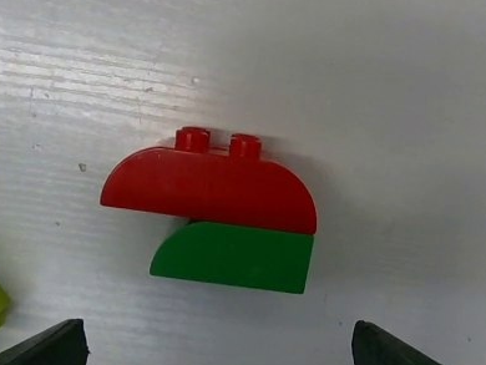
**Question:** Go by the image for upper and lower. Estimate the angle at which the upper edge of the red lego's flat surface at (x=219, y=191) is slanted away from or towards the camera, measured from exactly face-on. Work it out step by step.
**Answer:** Normal (right, down, forward): [0.03, 0.16, -0.99]
Result: towards by 10°

